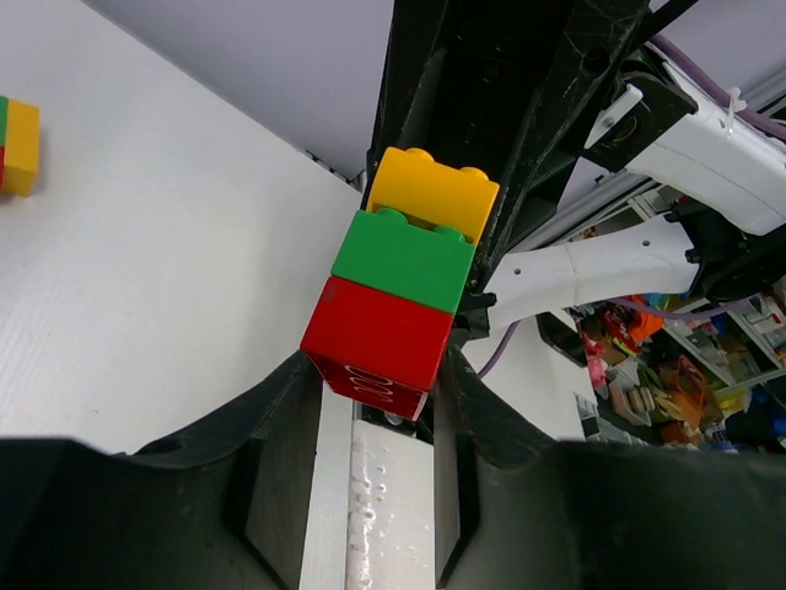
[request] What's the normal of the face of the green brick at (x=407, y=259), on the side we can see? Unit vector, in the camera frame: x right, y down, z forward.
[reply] (0.00, -0.37, -0.93)
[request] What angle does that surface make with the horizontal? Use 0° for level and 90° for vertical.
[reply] 45 degrees
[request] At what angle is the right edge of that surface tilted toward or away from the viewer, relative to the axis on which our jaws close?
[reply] 0 degrees
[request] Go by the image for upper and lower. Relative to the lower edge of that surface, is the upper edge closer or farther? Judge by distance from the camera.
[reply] Farther
